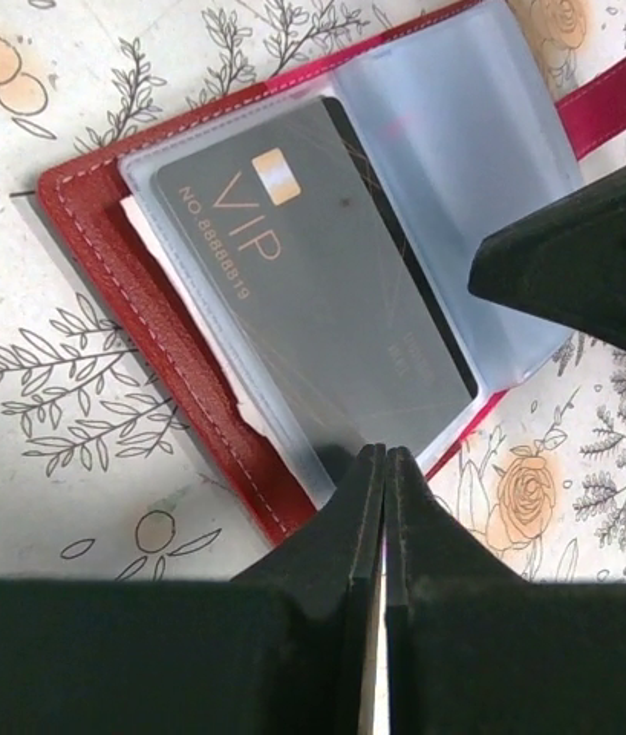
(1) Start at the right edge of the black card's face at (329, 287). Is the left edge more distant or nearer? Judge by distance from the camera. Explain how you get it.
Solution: Normal (right, down, forward): (0.54, -0.09, -0.84)
Result: nearer
